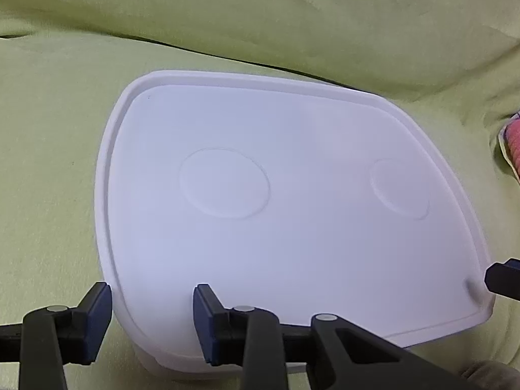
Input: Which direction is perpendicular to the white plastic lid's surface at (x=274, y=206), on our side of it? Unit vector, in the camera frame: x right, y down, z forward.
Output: (0.28, -0.64, -0.72)
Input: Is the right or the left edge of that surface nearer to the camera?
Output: Left
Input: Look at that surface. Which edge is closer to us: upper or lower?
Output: Lower
